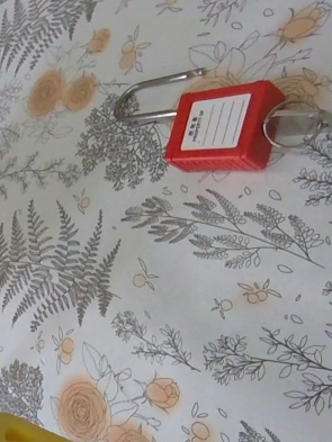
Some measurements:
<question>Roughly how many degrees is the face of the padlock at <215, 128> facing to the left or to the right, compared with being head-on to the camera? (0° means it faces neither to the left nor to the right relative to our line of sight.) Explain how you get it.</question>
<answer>Normal (right, down, forward): x=-0.53, y=-0.26, z=-0.81
Result: left by 31°</answer>
